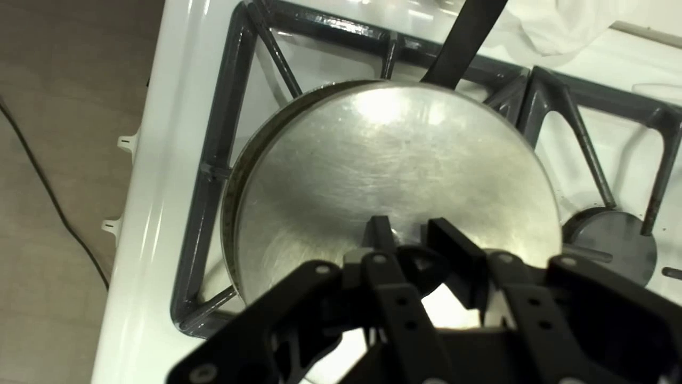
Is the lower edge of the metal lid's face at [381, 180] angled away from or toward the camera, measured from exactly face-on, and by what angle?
2 degrees away from the camera
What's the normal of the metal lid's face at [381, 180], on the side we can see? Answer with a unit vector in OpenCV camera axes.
[0.05, 0.07, -1.00]
